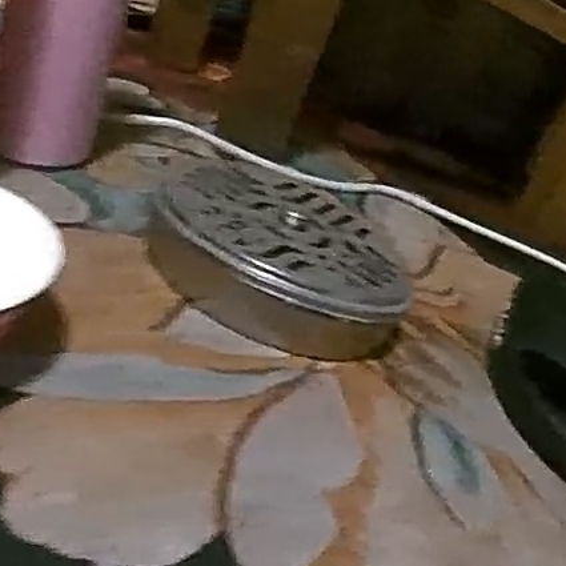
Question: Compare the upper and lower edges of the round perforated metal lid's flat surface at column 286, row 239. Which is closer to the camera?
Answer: The lower edge

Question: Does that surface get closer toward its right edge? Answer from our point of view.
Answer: No

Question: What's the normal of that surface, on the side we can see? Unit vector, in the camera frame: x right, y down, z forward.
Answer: [0.38, -0.81, -0.45]

